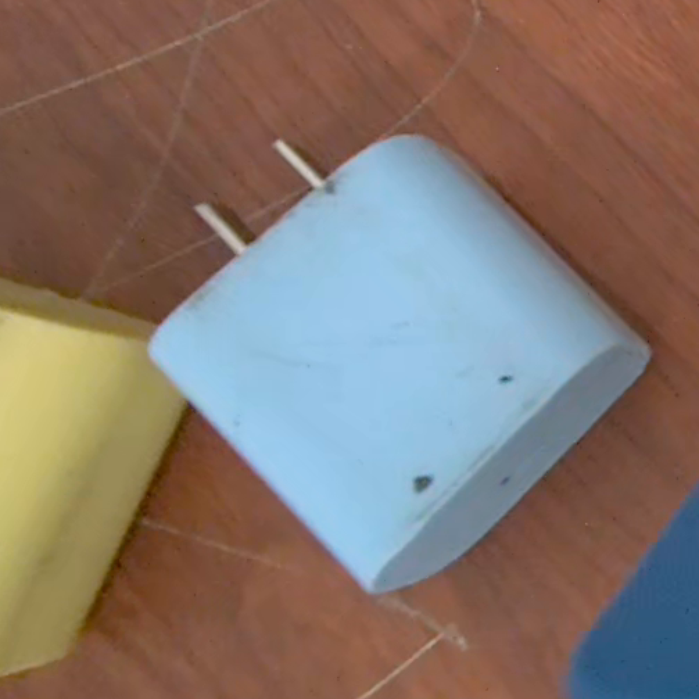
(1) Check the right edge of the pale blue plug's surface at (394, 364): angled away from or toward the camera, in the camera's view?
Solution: toward
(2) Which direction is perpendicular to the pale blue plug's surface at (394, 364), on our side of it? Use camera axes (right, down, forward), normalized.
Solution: (-0.46, -0.08, -0.88)
